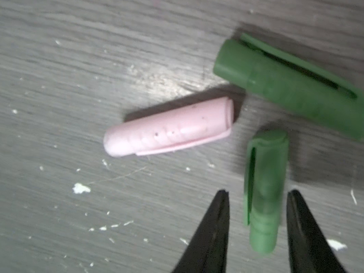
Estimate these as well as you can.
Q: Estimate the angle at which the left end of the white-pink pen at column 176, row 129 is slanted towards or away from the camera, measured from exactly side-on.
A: 37 degrees away
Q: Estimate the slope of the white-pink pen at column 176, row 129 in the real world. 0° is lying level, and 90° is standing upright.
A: 1 degree
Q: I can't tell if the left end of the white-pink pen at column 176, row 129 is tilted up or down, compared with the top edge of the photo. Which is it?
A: down
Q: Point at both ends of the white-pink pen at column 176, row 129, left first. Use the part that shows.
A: column 104, row 147 and column 235, row 114
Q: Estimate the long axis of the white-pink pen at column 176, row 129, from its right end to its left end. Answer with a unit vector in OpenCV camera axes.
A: x=-0.82, y=0.16, z=0.56
